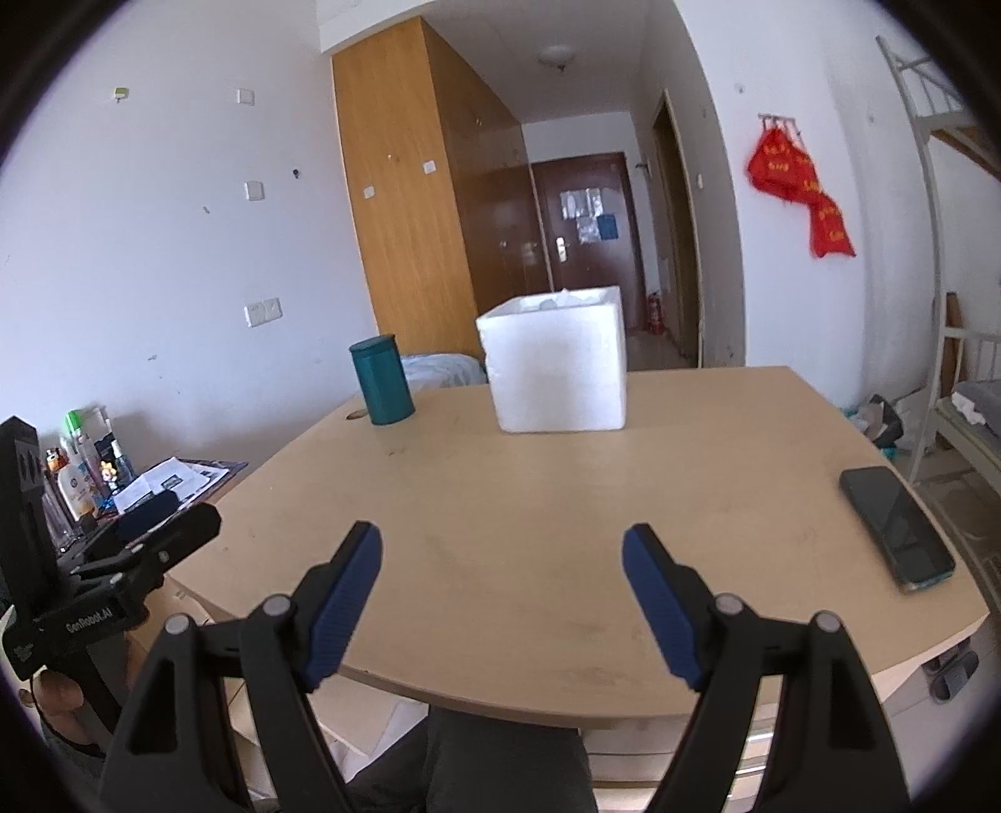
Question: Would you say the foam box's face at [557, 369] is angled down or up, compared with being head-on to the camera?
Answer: Down.

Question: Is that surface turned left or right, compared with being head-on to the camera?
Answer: Left.

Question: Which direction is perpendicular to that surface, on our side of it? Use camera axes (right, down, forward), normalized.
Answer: (-0.29, 0.41, -0.86)

